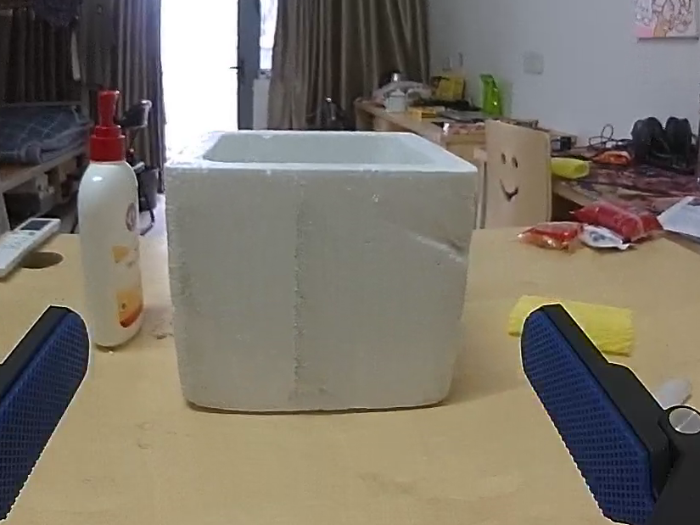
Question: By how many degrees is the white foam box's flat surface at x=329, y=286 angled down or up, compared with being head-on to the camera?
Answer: down by 25°

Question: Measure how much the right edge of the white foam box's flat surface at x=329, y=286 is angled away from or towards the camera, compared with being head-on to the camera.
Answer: away by 6°

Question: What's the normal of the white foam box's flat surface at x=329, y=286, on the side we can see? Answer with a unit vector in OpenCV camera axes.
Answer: (0.13, 0.37, -0.92)

